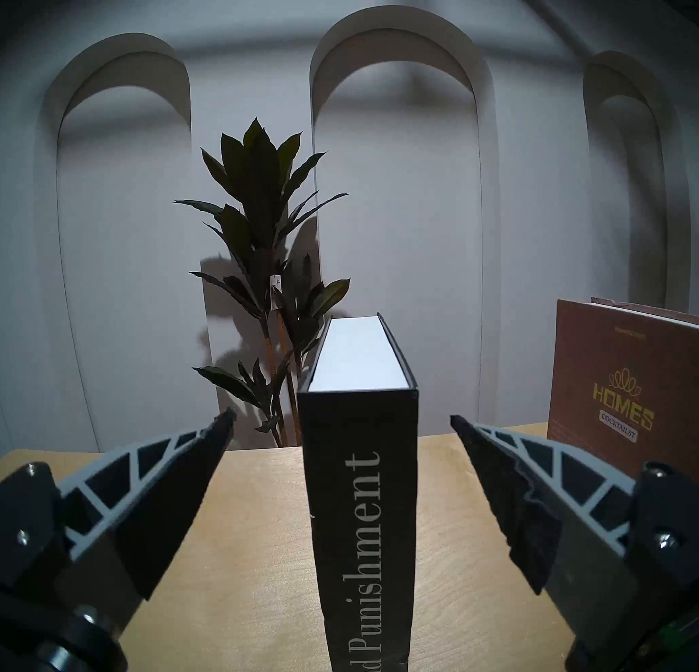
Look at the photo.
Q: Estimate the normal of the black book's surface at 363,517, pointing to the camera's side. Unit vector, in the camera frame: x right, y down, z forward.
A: x=-0.01, y=0.21, z=-0.98
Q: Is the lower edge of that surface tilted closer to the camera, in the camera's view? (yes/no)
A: No
